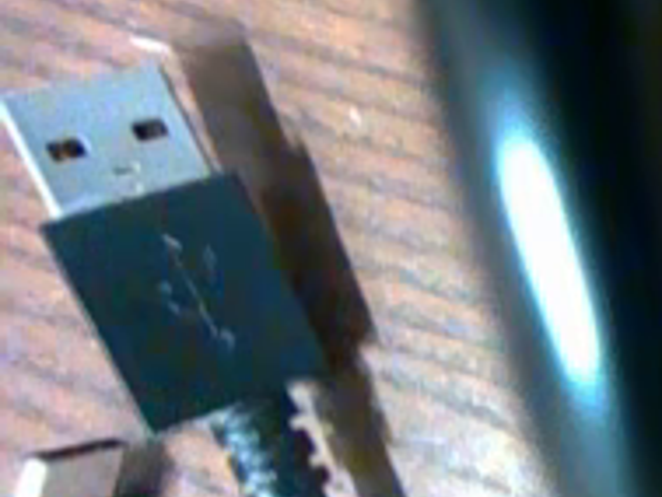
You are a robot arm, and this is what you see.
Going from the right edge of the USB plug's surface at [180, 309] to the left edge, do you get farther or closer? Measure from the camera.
farther
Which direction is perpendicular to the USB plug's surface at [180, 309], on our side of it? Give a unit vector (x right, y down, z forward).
(-0.16, -0.10, -0.98)
